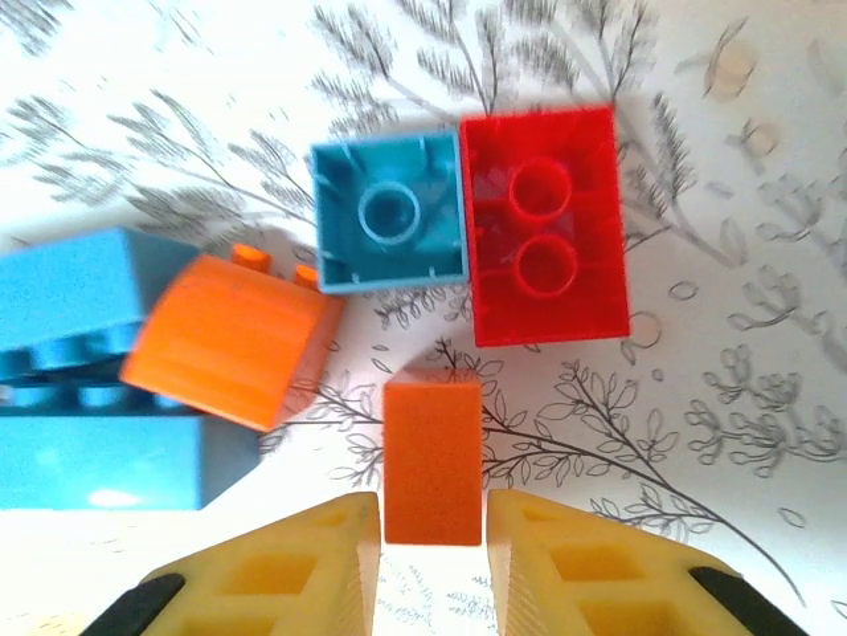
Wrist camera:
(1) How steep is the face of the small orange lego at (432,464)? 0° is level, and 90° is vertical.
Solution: 4°.
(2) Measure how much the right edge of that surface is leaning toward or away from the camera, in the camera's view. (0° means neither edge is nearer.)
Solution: Toward the camera by 3°.
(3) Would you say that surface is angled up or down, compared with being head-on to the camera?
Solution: Down.
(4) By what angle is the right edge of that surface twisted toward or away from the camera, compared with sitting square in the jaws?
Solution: Toward the camera by 4°.
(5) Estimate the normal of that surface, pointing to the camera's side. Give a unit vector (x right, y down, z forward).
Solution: x=-0.07, y=0.08, z=-0.99
